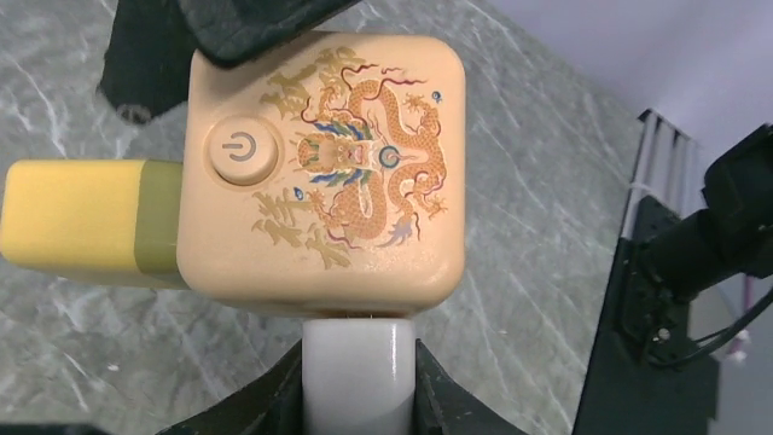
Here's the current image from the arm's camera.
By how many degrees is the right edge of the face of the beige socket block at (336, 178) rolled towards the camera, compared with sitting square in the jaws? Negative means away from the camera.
-3
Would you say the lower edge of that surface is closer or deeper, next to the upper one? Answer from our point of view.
Closer.
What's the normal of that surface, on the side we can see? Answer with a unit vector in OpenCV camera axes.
x=0.04, y=-0.24, z=-0.97
